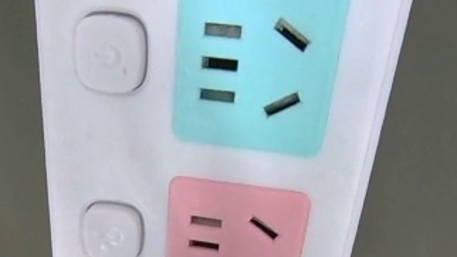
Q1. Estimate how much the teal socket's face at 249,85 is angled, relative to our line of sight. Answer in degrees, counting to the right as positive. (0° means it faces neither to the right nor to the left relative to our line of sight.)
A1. -7

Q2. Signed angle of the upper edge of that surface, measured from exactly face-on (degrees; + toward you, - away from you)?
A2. 8

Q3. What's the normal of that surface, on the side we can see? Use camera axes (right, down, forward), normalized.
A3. (-0.15, 0.20, -0.97)

